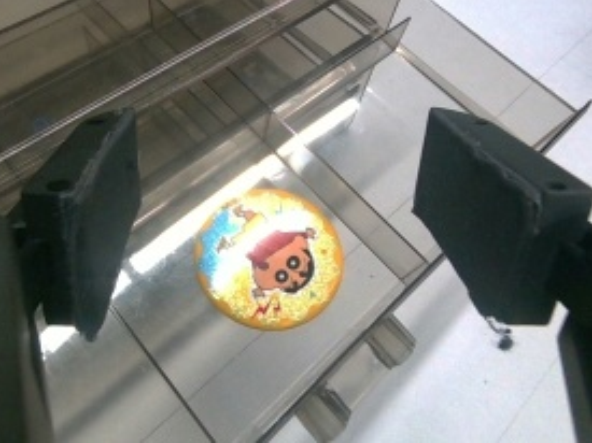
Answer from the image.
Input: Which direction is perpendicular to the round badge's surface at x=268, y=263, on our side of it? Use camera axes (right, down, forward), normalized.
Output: x=0.18, y=-0.42, z=-0.89
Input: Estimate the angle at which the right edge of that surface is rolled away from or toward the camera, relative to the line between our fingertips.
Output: away by 5 deg
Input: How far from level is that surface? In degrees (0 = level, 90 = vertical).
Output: 2 deg
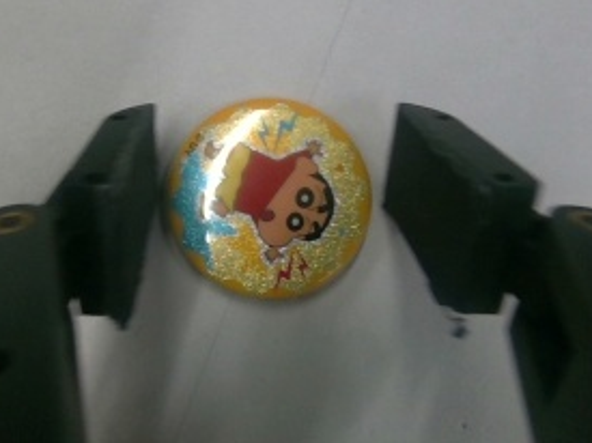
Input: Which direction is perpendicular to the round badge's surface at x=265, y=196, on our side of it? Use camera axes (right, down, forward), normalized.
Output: x=0.12, y=-0.11, z=-0.99
